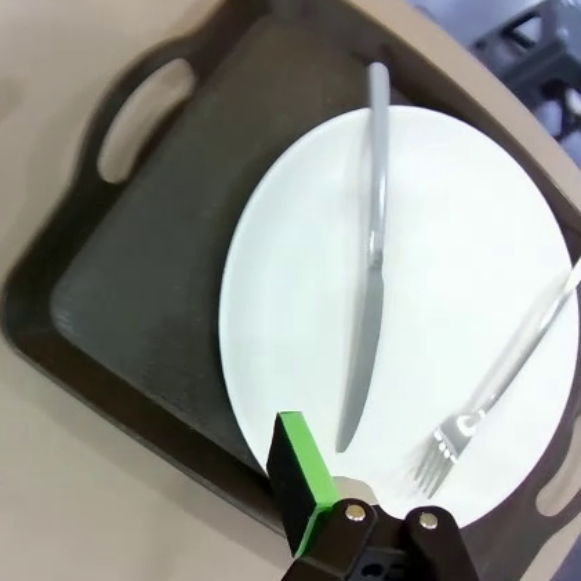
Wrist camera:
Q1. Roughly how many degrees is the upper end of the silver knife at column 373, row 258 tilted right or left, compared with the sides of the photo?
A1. right by 5 deg

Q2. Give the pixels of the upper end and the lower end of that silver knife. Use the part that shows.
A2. column 378, row 62 and column 345, row 453

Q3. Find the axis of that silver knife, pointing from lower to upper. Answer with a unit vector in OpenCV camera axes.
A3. [0.11, -0.99, 0.03]

